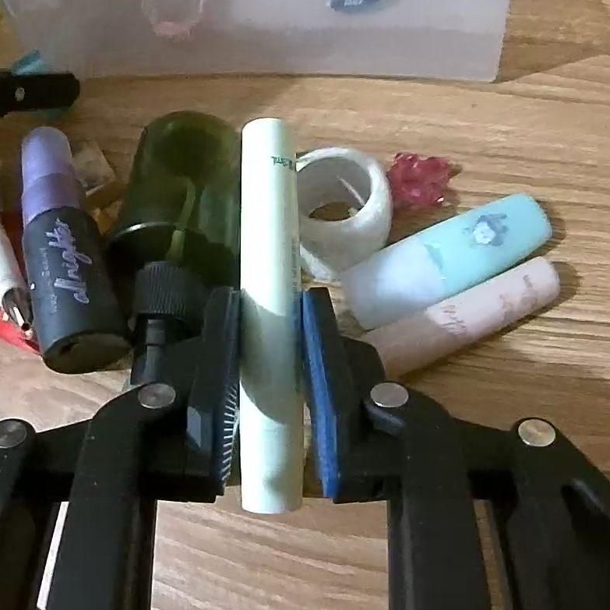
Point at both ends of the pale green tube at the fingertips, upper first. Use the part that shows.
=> (268, 118) and (272, 514)
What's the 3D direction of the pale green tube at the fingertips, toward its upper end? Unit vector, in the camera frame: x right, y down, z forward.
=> (-0.03, -0.99, 0.15)
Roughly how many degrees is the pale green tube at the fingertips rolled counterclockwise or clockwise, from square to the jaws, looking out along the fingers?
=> counterclockwise by 1°
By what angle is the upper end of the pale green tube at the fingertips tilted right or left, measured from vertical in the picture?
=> left by 1°
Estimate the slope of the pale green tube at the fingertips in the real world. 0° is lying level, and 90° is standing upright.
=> 17°
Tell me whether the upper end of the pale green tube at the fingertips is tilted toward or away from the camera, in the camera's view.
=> away from the camera
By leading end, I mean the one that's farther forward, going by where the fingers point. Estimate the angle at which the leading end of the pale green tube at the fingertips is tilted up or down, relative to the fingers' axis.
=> up by 53°
